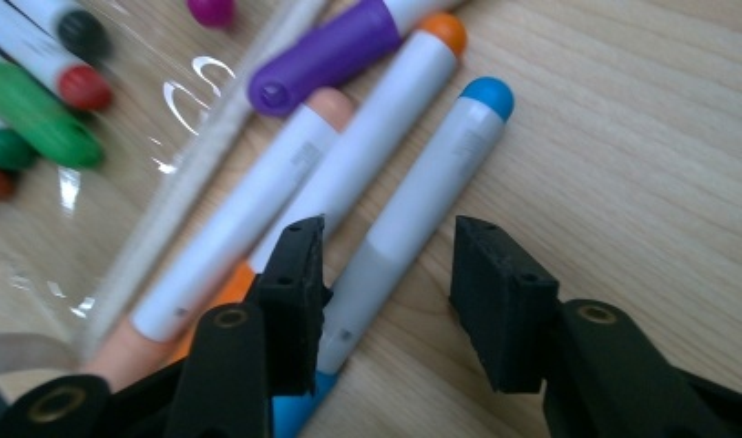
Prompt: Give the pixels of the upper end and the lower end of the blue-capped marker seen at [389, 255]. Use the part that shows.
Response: [496, 78] and [277, 436]

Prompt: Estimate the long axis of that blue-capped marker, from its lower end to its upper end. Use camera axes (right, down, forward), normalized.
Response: (0.51, -0.85, -0.07)

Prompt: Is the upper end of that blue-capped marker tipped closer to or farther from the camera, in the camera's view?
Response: closer

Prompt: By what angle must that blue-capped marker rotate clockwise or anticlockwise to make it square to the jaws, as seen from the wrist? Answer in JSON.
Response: {"turn": "anticlockwise", "degrees": 31}

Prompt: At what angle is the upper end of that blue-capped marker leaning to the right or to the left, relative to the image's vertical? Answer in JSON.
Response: {"direction": "right", "degrees": 31}

